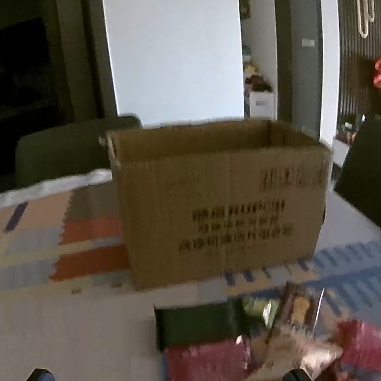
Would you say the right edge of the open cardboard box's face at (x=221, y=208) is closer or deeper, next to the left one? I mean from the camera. deeper
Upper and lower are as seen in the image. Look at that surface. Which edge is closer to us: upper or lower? upper
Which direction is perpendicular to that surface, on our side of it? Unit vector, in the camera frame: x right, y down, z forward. (0.24, 0.42, -0.87)
